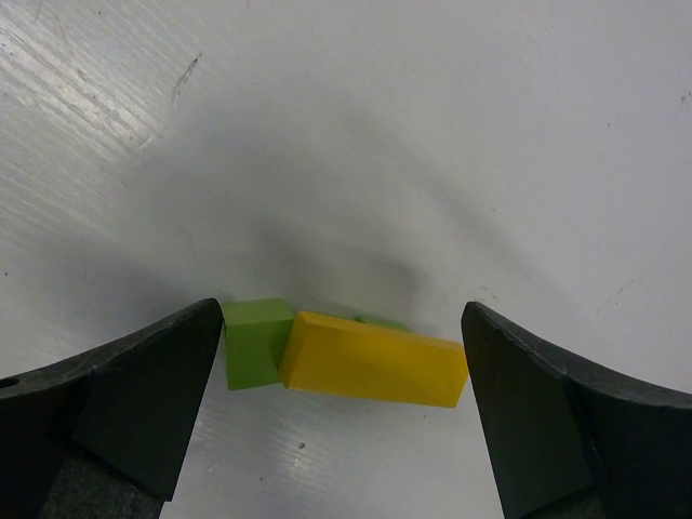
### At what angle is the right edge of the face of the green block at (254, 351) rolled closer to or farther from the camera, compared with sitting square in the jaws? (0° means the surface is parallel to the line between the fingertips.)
Farther from the camera by 21 deg.

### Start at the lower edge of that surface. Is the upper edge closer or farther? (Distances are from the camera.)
Closer.

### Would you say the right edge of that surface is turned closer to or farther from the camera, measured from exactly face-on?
Farther from the camera.

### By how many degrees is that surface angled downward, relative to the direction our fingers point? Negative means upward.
-37

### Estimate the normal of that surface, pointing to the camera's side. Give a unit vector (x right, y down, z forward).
[0.33, 0.21, -0.92]

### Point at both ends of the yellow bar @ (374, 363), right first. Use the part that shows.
(467, 378) and (284, 347)

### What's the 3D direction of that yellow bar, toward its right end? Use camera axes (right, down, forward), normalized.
[0.89, 0.25, 0.38]

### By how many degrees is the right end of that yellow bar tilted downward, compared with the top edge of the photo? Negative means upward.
10

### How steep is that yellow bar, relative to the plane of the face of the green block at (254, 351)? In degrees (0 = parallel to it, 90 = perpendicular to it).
1 deg.

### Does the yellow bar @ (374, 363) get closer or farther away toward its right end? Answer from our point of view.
Farther away.

